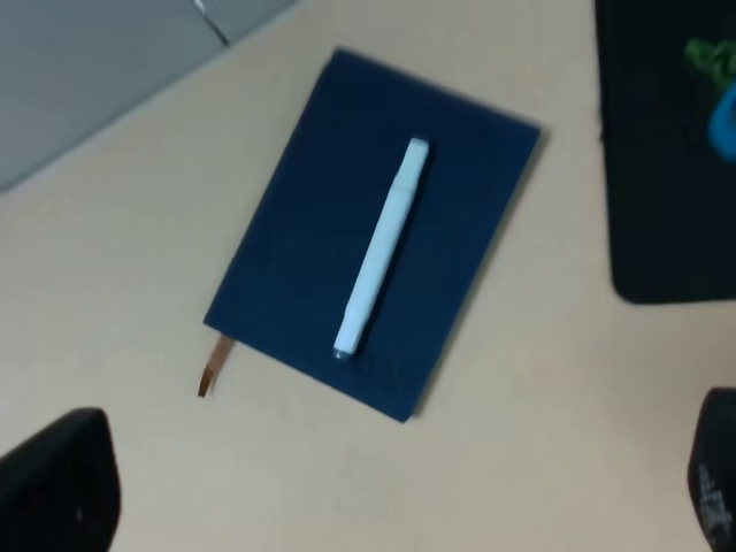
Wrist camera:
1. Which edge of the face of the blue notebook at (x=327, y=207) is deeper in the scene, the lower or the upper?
the upper edge
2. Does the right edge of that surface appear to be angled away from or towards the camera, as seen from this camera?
towards the camera
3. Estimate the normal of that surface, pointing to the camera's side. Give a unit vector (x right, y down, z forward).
(-0.14, -0.17, -0.98)
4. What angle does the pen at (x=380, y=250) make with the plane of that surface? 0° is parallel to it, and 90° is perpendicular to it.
0°
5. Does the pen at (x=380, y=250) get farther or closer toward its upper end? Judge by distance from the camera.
farther
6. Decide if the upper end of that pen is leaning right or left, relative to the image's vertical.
right
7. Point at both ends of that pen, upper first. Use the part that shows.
(x=422, y=140) and (x=340, y=359)
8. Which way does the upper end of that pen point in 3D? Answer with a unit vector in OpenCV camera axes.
(0.35, -0.93, 0.11)
